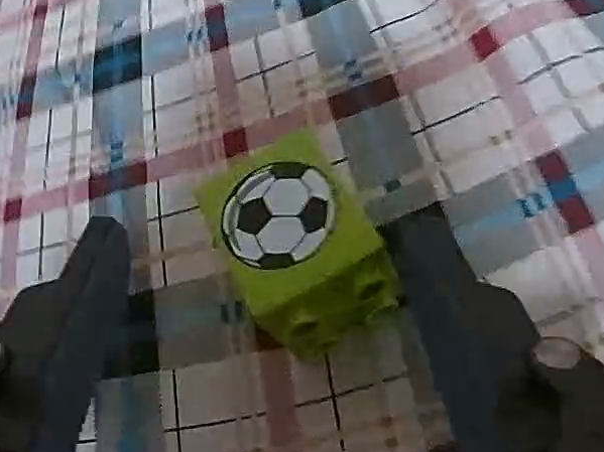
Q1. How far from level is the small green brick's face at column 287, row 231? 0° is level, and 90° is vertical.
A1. 1°

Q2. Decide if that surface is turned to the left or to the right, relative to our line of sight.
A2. left

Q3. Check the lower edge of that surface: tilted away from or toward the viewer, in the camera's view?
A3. toward

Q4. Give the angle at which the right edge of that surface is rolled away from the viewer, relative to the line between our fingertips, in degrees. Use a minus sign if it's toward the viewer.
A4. -19

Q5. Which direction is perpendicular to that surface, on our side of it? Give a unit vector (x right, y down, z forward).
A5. x=-0.27, y=-0.43, z=-0.86

